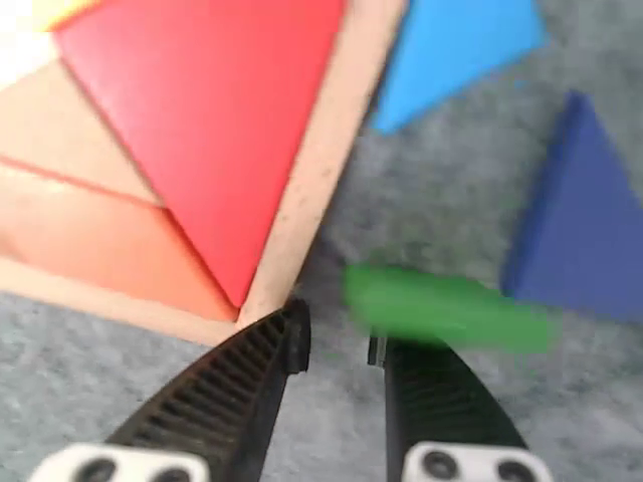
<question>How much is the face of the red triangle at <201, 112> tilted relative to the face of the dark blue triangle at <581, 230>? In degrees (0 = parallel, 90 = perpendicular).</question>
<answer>5 degrees.</answer>
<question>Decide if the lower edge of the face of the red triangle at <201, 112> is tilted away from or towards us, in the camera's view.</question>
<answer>Away.</answer>
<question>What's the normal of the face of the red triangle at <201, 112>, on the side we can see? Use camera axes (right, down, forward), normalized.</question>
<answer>[-0.03, 0.47, -0.88]</answer>
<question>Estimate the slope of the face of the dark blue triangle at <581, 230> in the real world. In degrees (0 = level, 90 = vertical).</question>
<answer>4 degrees.</answer>
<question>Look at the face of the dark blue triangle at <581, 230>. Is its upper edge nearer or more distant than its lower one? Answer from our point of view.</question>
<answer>Nearer.</answer>
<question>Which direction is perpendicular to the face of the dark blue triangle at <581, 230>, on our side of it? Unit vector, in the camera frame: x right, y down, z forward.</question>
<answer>[0.04, 0.43, -0.90]</answer>
